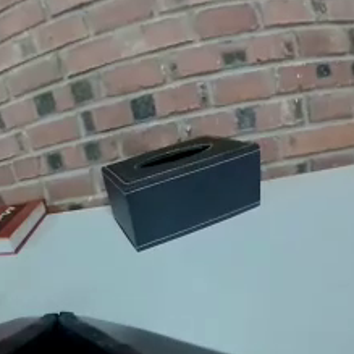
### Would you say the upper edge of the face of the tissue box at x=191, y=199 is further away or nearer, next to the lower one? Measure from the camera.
Nearer.

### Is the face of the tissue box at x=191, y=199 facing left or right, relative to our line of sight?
Right.

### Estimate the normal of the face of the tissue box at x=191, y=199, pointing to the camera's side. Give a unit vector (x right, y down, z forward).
(0.48, 0.25, -0.84)

